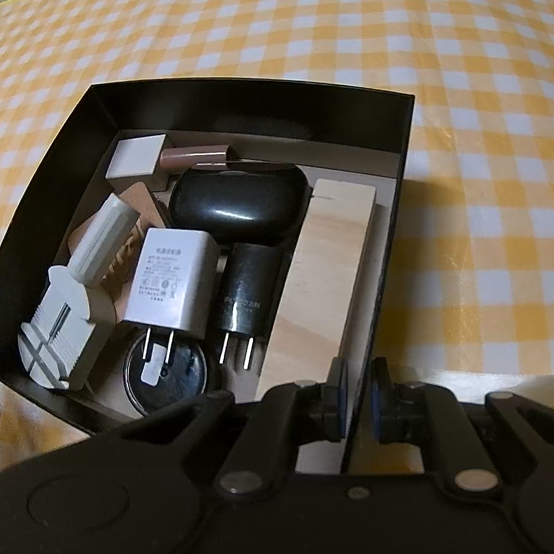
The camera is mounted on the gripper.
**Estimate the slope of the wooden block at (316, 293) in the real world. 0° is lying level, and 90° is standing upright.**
1°

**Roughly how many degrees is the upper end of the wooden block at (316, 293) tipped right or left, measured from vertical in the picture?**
right by 15°

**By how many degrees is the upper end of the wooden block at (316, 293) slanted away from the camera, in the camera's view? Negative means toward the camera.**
17

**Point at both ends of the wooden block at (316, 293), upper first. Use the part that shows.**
(347, 179) and (287, 407)

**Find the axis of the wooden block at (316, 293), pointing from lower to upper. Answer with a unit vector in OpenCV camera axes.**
[0.28, -0.92, 0.28]

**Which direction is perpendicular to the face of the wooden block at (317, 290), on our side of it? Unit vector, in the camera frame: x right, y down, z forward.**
[-0.22, -0.35, -0.91]

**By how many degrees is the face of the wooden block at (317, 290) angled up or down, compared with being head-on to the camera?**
up by 19°

